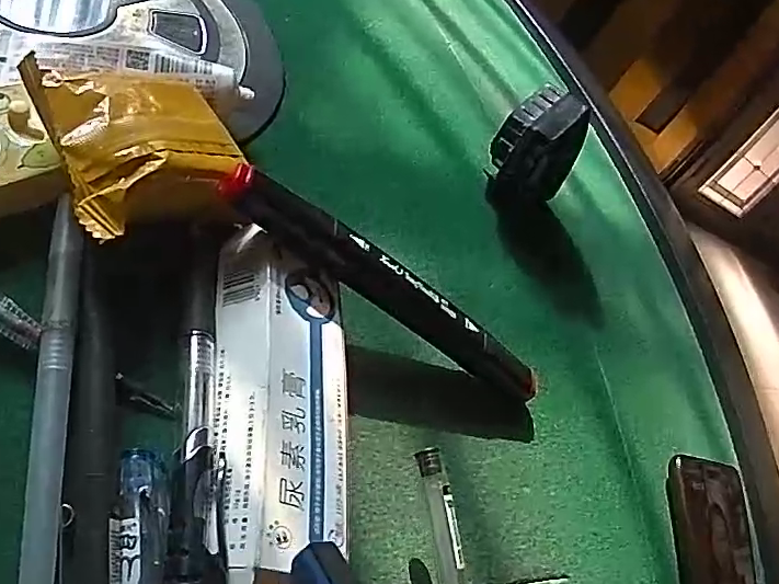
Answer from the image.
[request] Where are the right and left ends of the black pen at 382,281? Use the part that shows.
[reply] 532,398 and 224,175
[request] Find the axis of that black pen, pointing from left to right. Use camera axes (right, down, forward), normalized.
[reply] (0.73, 0.51, 0.45)
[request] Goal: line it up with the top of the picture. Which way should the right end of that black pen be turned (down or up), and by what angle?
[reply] turn it up by 36 degrees
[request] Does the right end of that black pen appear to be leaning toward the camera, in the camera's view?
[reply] no
